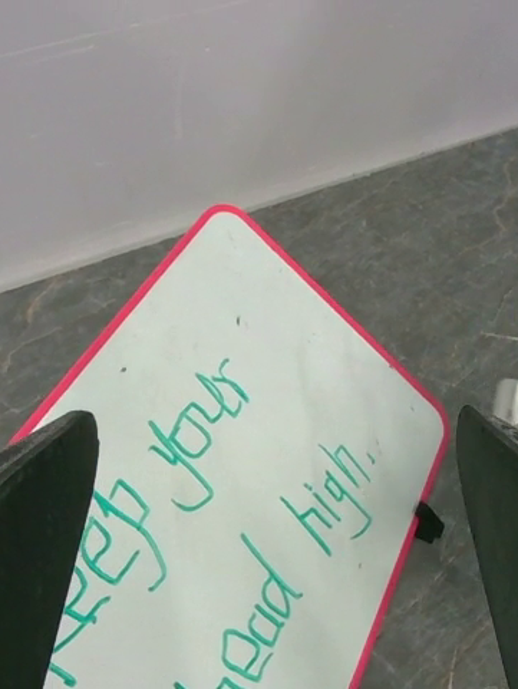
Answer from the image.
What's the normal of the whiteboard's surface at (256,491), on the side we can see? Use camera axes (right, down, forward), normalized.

(0.53, -0.28, -0.80)

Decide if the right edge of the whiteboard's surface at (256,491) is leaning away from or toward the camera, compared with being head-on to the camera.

Away.

